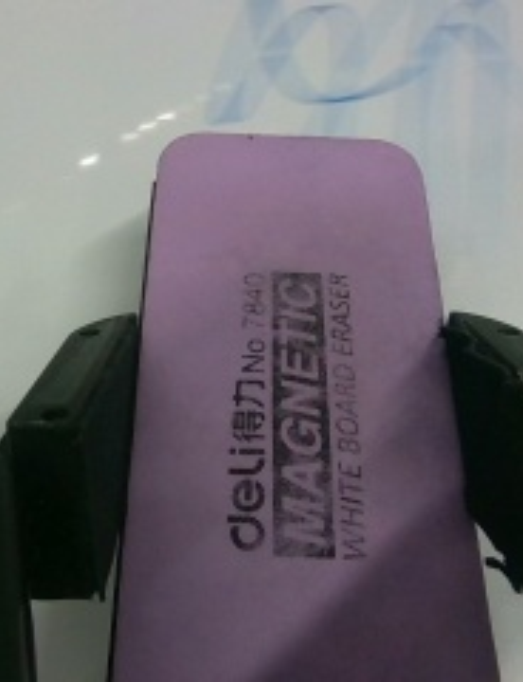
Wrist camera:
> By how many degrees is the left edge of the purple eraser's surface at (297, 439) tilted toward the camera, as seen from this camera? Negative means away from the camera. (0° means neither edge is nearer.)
8
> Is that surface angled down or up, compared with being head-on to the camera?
up
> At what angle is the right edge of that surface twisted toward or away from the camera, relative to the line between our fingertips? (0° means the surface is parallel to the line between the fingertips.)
away by 2°
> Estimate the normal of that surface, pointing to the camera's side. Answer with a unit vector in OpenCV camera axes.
[0.07, -0.44, -0.90]
